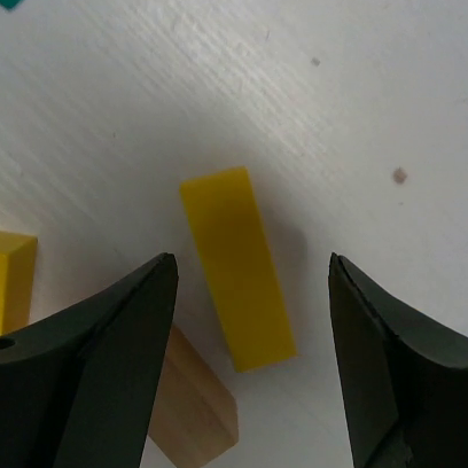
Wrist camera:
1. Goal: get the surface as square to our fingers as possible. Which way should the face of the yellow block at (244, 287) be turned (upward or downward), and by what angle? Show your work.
Normal (right, down, forward): (0.06, 0.23, -0.97)
Fingers: (0.06, -0.80, 0.59)
Result: Turn it down by 40 degrees
